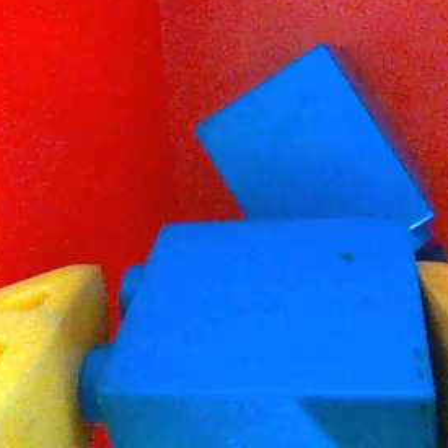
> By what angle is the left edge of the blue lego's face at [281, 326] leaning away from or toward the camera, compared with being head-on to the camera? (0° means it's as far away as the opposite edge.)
away by 7 deg
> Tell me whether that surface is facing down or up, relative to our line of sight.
up
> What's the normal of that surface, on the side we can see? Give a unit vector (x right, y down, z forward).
[-0.14, -0.77, -0.62]
